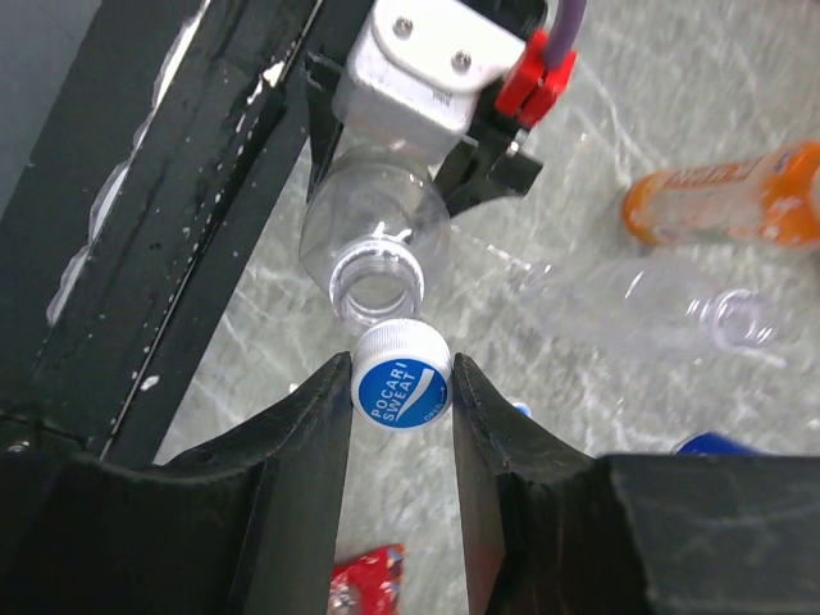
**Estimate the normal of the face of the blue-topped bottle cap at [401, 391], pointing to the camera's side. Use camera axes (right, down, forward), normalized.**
[0.01, 0.52, -0.85]

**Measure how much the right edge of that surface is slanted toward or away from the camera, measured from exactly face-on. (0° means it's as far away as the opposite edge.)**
0°.

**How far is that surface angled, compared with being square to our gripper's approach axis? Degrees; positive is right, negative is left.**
2

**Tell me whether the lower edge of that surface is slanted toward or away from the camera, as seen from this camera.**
Away.

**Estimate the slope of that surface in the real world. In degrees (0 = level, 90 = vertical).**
27°.

